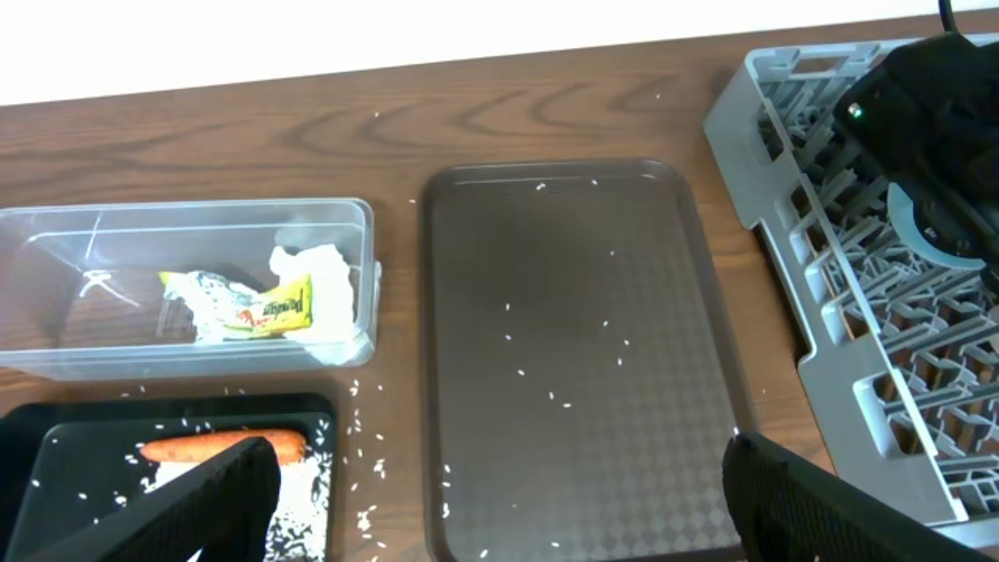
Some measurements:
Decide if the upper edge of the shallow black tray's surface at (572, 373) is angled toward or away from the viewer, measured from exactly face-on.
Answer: away from the viewer
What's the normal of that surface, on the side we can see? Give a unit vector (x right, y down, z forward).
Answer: [0.04, -0.42, -0.91]
